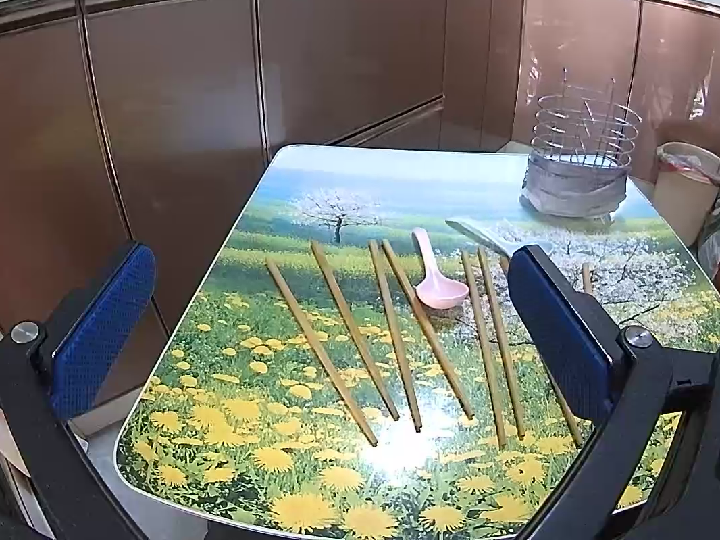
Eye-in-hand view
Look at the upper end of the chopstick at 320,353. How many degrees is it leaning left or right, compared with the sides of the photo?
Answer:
30 deg left.
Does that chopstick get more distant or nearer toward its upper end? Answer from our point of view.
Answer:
More distant.
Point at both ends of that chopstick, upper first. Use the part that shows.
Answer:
268,257 and 377,445
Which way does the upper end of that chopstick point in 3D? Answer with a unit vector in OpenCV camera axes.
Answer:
x=-0.47, y=-0.60, z=0.64
